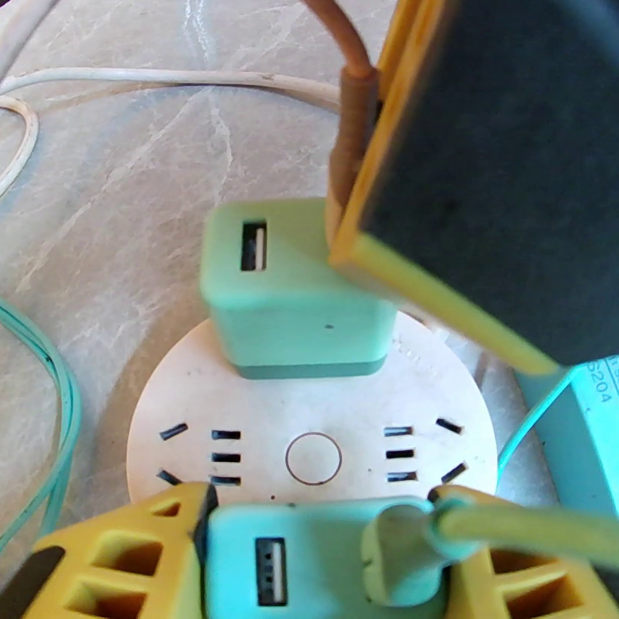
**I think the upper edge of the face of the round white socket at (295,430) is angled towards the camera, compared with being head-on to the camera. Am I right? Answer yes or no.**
no

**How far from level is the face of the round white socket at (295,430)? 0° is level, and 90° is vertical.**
5°

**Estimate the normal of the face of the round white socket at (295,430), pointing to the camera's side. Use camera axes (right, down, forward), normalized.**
x=0.01, y=-0.40, z=-0.92

